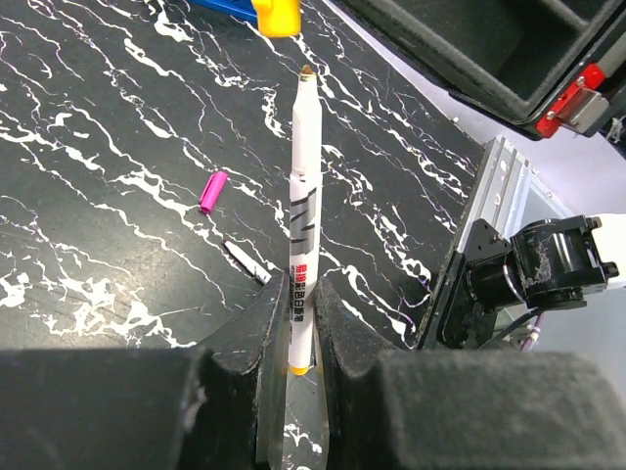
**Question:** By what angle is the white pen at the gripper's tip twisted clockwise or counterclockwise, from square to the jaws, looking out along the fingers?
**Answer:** Clockwise by 2 degrees.

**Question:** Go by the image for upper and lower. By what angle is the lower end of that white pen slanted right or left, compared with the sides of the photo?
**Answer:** Left by 2 degrees.

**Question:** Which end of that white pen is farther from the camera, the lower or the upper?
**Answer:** The lower end.

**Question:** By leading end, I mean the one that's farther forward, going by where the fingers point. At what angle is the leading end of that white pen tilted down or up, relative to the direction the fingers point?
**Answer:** Up by 70 degrees.

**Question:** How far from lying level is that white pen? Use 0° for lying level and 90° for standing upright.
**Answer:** 47 degrees.

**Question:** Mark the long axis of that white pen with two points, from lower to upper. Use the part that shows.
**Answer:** (299,374) and (311,66)

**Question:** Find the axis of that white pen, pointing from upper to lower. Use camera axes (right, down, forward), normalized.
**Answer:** [-0.04, 0.87, 0.49]

